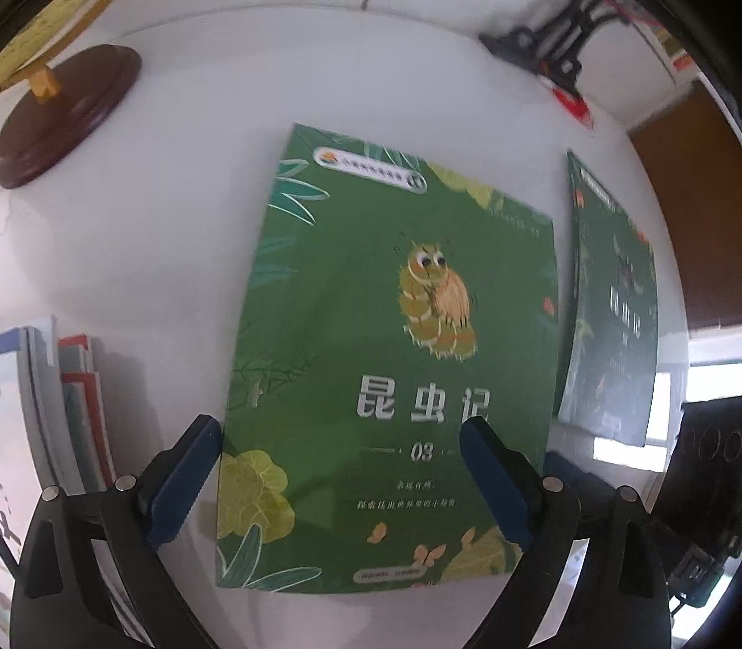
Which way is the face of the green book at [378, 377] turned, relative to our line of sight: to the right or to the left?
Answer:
Right
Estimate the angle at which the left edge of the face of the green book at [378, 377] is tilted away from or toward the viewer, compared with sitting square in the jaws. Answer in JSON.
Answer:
{"direction": "toward", "degrees": 11}
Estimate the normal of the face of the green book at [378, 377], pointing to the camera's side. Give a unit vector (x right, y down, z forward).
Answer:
(0.29, -0.14, -0.95)
